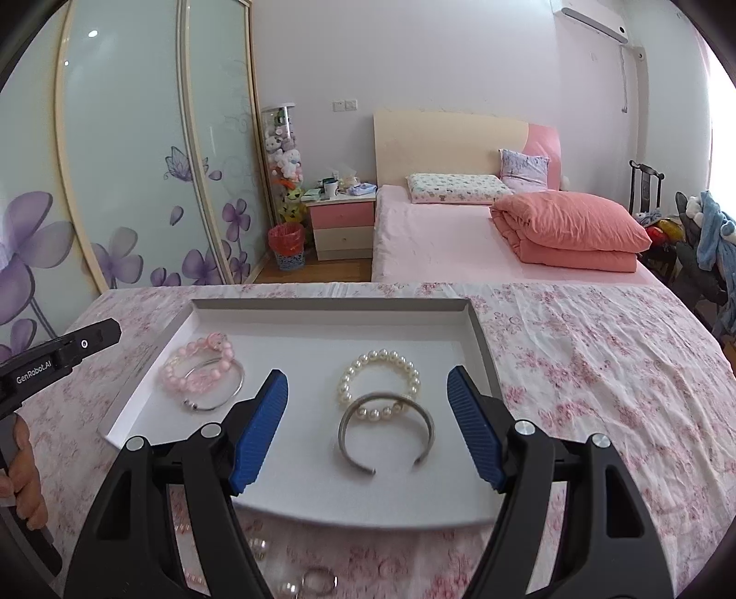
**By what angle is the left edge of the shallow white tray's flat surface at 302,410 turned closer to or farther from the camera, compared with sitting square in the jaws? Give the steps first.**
Normal (right, down, forward): (-0.07, -0.81, -0.58)
Line between the fingertips: (1.00, 0.00, 0.00)
Result: Farther from the camera by 4°

